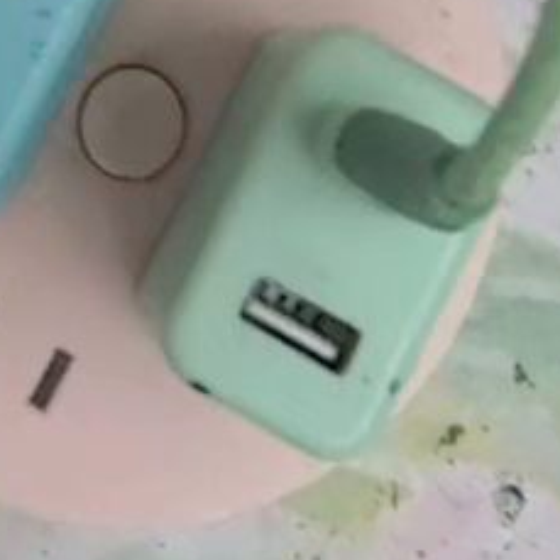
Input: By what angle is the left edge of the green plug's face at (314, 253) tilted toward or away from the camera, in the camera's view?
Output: 3° toward the camera
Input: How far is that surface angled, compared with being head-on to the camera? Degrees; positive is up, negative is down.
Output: -7
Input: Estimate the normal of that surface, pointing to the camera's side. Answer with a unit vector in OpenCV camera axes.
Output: [0.03, 0.14, -0.99]
